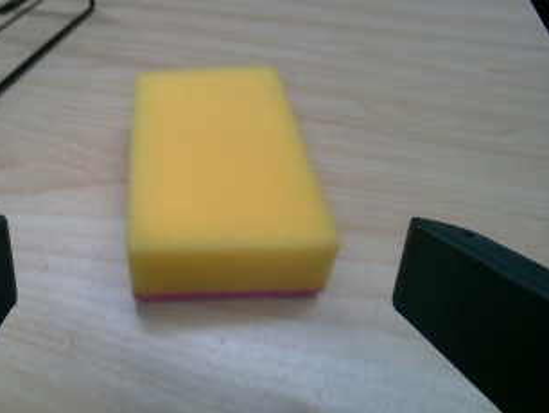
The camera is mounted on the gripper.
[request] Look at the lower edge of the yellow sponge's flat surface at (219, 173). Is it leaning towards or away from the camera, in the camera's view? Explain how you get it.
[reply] Normal (right, down, forward): [0.18, -0.65, -0.74]
Result: Towards the camera.
